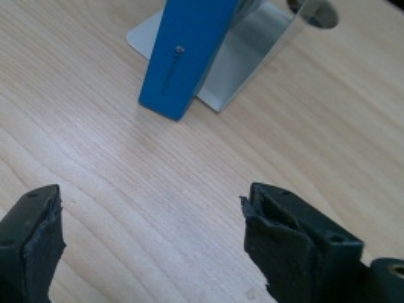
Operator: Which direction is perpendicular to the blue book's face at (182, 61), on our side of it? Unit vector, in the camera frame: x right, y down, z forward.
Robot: x=-0.23, y=0.75, z=-0.62
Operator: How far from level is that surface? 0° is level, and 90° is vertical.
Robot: 89°
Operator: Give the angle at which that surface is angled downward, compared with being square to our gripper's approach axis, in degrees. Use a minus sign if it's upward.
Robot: 41
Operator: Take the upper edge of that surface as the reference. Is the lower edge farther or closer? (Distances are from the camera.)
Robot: farther
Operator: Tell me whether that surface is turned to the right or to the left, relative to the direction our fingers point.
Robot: left
